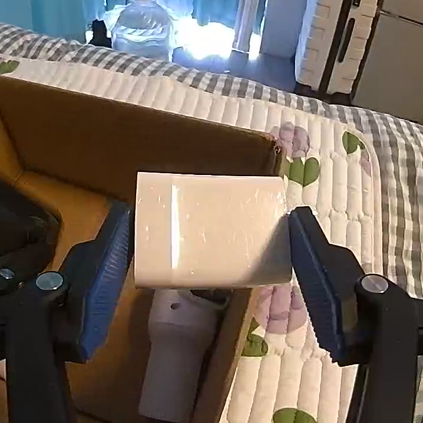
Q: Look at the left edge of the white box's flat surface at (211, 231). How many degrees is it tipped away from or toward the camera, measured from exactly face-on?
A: 4° toward.
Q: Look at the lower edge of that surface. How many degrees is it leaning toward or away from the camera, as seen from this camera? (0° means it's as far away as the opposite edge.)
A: 7° toward.
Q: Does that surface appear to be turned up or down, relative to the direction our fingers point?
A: Up.
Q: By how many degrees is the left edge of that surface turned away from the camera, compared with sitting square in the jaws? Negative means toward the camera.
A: -4
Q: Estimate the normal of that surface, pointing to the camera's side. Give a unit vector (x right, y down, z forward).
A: [0.07, -0.18, -0.98]
